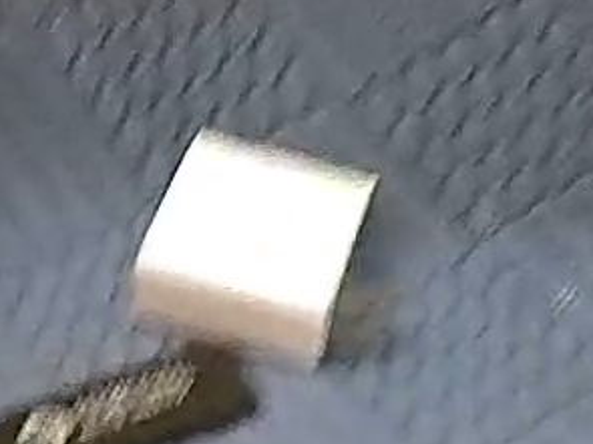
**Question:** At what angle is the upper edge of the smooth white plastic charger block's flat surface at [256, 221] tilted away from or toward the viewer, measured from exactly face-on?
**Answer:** 43° away

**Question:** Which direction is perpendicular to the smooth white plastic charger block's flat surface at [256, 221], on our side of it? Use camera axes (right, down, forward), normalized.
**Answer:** x=0.10, y=-0.68, z=-0.72

